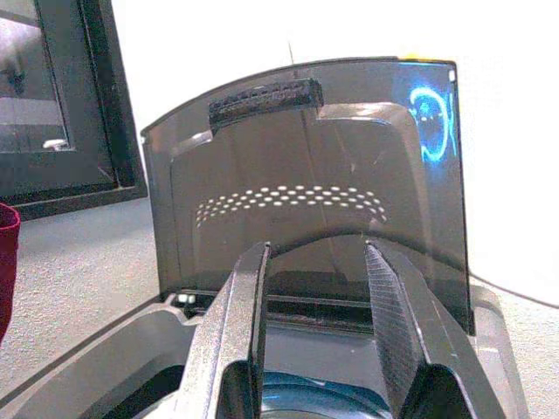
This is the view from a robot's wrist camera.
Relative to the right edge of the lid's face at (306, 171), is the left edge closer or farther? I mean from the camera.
farther
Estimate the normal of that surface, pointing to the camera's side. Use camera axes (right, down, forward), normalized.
(-0.48, 0.15, -0.86)
